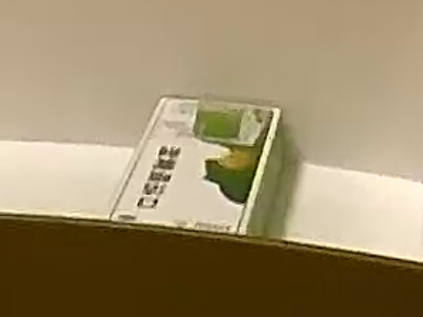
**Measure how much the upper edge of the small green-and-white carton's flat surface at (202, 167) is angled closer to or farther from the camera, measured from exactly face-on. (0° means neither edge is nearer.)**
farther by 59°

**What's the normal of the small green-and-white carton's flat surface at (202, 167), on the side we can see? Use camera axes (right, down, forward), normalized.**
[-0.02, -0.86, -0.51]

